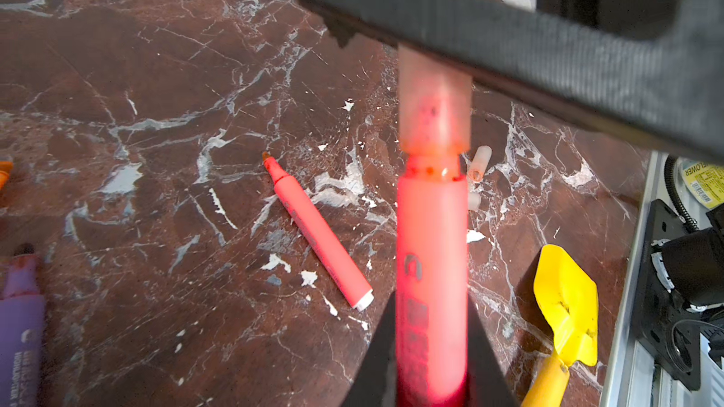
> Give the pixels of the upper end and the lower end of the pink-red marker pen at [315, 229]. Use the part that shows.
[263, 153] and [367, 306]
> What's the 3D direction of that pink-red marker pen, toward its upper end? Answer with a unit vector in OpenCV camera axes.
[-0.61, -0.77, 0.18]
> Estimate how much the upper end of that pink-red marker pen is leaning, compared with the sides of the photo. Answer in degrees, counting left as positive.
34
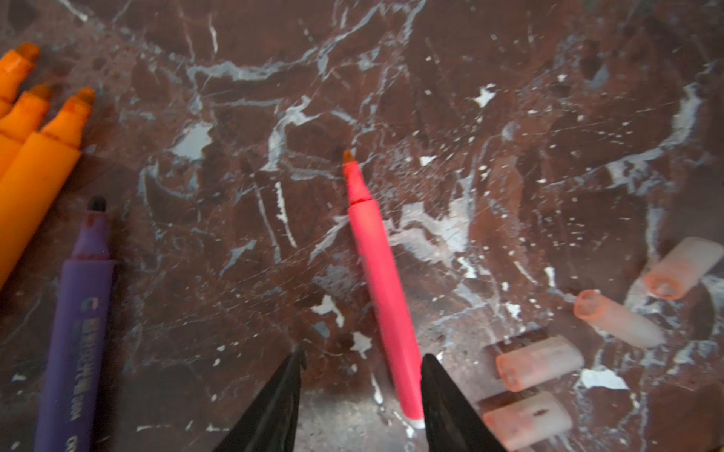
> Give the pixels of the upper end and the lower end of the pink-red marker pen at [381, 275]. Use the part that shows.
[346, 150] and [424, 427]
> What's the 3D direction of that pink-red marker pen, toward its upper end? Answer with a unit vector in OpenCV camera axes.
[-0.29, -0.96, 0.07]
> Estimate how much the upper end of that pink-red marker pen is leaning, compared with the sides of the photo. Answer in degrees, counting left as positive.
16
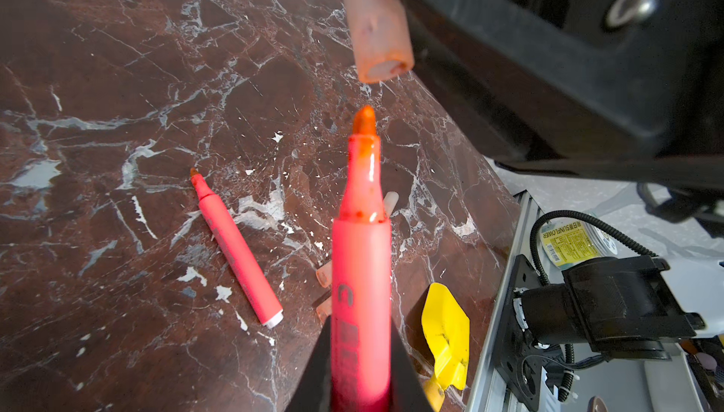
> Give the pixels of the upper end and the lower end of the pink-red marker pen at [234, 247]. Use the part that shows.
[190, 168] and [276, 324]
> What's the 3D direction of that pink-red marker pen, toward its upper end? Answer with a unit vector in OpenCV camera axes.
[-0.56, -0.83, 0.04]
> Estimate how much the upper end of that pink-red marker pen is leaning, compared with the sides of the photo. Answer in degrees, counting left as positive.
29
